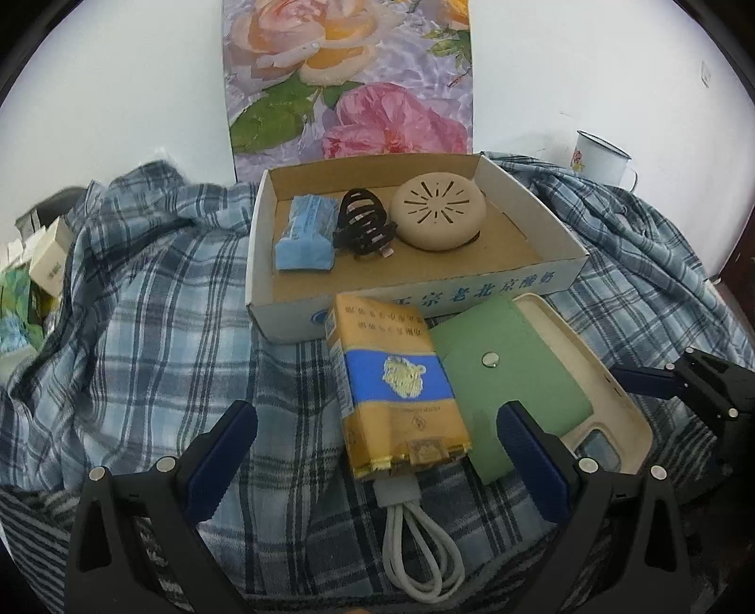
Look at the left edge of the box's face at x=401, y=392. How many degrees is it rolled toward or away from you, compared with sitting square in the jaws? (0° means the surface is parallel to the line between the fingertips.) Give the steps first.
Normal (right, down, forward): x=0.52, y=-0.62, z=-0.58
Line between the fingertips: x=1.00, y=0.01, z=0.01
Result: 31 degrees toward
